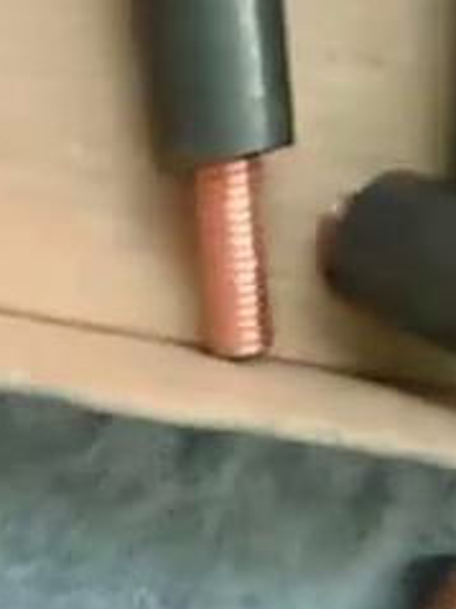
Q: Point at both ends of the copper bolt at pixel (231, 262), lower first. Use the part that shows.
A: (242, 358) and (219, 162)
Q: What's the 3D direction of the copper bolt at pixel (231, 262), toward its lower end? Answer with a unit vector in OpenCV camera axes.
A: [0.14, 0.97, 0.21]
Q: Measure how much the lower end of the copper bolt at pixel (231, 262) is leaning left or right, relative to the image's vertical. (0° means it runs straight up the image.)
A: Right by 7°
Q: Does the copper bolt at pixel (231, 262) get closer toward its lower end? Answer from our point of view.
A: No
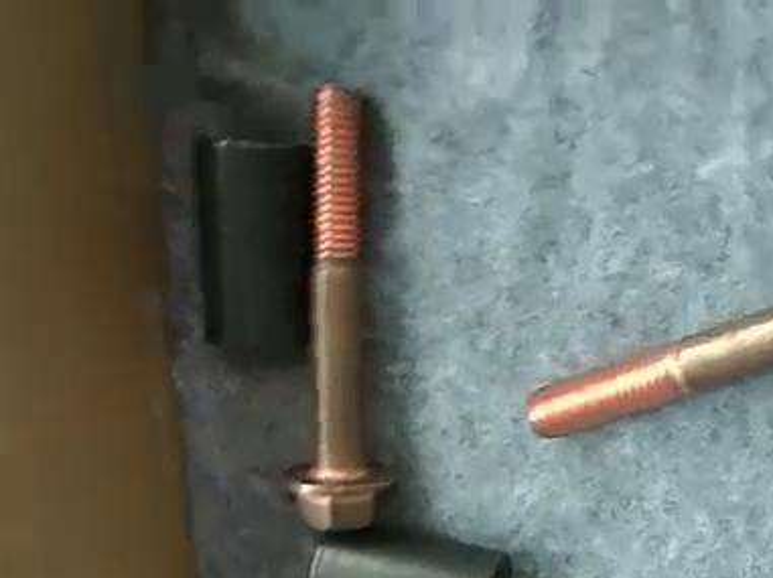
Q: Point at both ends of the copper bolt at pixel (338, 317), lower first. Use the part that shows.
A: (337, 530) and (337, 87)
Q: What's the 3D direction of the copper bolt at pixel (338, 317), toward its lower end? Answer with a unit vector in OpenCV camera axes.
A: [-0.04, 1.00, 0.06]
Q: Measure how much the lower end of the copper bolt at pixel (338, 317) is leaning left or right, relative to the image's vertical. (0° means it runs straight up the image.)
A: 0°
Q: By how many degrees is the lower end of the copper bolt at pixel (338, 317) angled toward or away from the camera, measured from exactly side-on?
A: Away by 6°
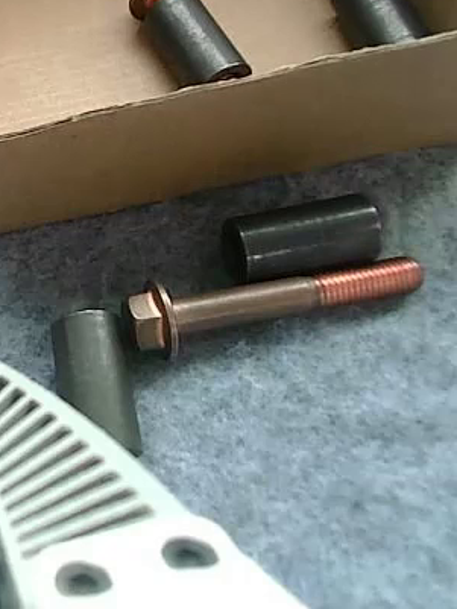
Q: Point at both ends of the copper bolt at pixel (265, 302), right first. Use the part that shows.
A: (423, 272) and (129, 327)
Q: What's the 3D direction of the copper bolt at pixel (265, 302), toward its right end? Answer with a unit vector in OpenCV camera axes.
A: [0.91, -0.19, 0.37]
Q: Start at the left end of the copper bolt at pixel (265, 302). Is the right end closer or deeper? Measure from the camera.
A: Deeper
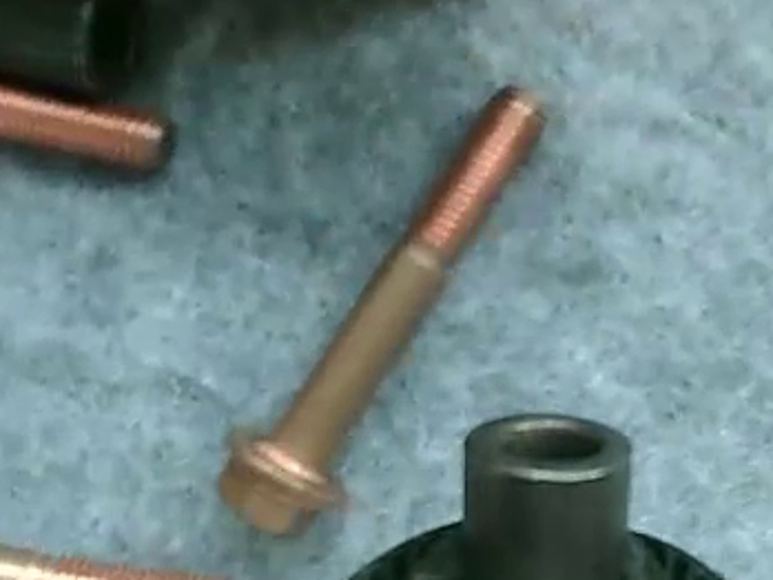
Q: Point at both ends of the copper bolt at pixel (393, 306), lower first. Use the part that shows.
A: (252, 524) and (529, 94)
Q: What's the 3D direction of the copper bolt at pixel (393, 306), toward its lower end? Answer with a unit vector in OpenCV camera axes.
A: [-0.54, 0.84, -0.02]
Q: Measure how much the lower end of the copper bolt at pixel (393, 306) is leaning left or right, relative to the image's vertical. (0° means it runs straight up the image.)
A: Left by 33°
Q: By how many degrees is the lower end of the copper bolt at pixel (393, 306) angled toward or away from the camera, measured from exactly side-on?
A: Toward by 1°
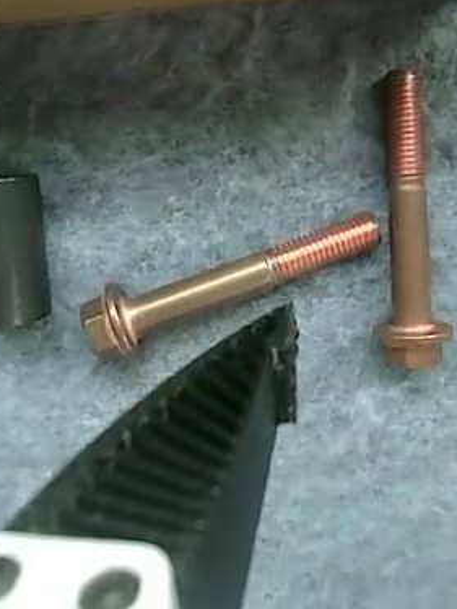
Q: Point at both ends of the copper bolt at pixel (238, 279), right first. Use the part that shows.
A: (380, 227) and (86, 335)
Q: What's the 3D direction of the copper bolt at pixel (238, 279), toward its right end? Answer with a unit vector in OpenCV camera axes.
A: [0.94, -0.34, -0.02]
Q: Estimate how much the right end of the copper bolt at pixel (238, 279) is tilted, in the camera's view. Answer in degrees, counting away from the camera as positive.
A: 0
